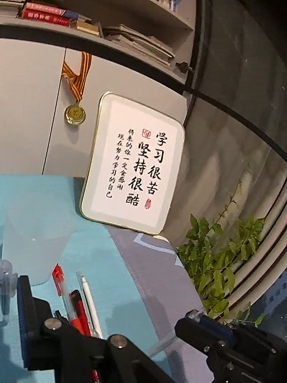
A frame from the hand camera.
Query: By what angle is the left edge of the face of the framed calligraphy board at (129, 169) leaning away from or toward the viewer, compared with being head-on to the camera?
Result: 24° toward the viewer
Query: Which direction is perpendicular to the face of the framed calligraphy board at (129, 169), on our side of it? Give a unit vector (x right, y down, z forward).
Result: (0.46, 0.15, -0.88)
